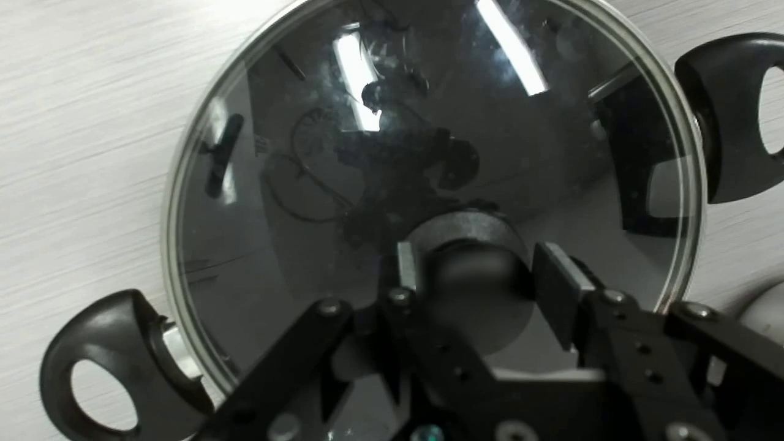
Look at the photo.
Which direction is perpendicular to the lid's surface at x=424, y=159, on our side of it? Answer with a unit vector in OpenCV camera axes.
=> [0.08, 0.20, -0.98]
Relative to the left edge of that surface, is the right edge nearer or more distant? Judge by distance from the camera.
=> More distant
